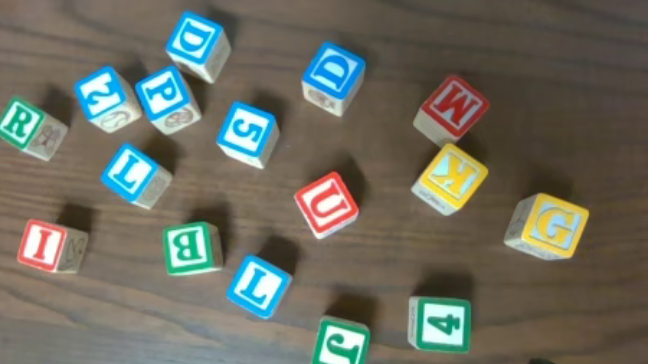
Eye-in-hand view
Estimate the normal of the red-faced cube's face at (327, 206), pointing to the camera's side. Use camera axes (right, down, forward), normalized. [-0.03, -0.17, -0.98]
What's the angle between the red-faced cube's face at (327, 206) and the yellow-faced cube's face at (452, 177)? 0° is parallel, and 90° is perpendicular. 1 degree.
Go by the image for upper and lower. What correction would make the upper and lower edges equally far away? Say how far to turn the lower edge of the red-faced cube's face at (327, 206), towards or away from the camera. Turn it away from the camera by 7 degrees.
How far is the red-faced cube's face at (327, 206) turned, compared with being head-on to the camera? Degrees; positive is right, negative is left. -1
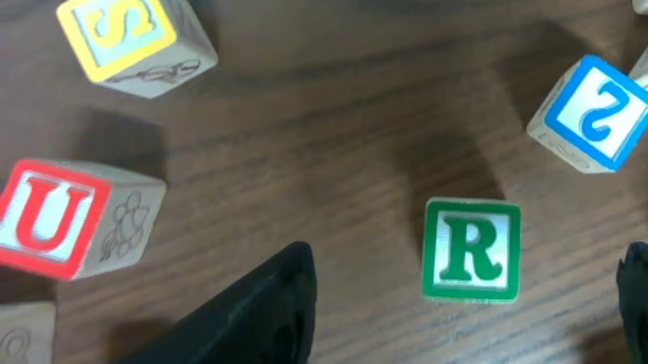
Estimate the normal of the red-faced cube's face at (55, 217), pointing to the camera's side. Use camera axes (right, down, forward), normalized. [-0.23, -0.02, -0.97]
